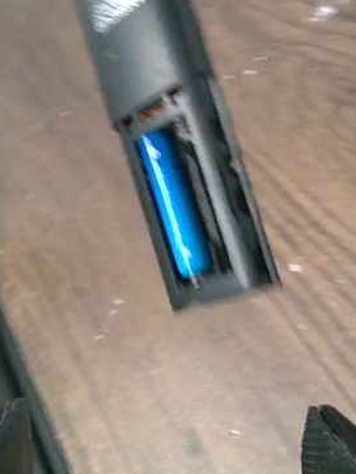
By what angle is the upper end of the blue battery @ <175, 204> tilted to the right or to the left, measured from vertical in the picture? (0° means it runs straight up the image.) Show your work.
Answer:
Ends: upper <153, 131>; lower <197, 276>
Result: 17° to the left
